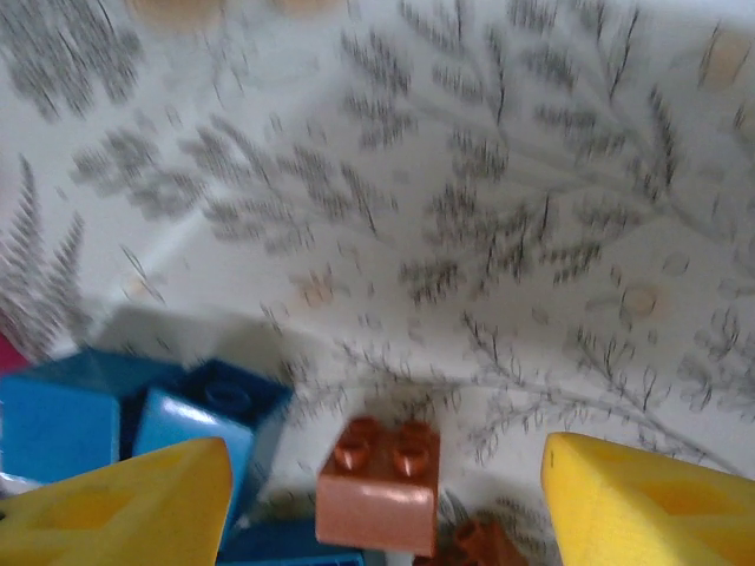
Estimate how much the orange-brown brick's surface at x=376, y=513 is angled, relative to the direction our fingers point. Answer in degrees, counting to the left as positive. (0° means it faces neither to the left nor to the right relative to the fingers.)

11

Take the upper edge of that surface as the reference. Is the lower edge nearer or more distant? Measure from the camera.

More distant.

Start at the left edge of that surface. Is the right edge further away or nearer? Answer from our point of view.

Nearer.

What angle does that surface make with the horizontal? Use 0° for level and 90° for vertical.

2°.

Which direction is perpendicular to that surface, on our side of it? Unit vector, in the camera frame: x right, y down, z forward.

(-0.19, 0.14, -0.97)

